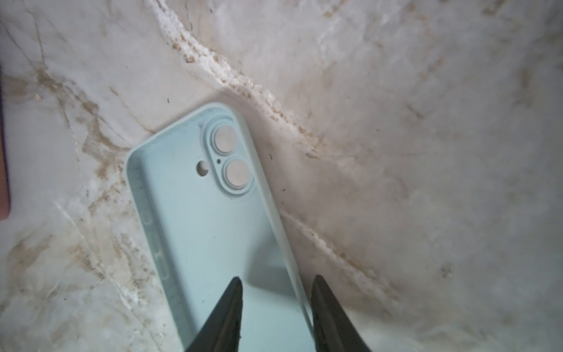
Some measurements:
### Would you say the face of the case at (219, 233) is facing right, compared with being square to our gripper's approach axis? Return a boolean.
false

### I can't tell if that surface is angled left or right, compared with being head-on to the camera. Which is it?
left

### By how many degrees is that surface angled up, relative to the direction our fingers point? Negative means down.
22

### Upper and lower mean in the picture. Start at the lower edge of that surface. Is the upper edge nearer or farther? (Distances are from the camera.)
nearer

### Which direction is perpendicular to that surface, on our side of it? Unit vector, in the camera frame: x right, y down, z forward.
(-0.23, 0.08, -0.97)

